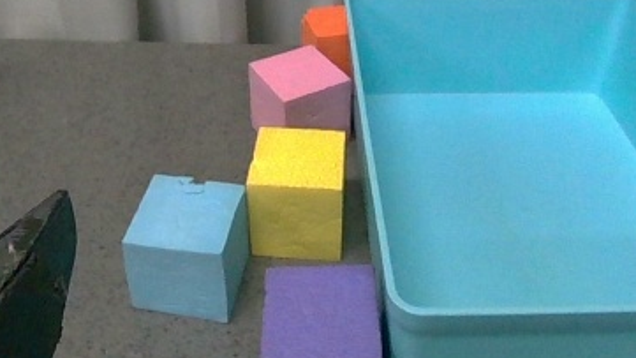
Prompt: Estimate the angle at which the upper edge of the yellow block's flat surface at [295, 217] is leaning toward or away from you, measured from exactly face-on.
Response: 45 degrees toward me

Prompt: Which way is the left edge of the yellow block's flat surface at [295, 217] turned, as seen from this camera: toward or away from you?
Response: away from me

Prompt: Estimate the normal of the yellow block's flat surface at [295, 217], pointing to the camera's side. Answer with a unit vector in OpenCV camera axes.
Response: [-0.09, 0.66, -0.74]

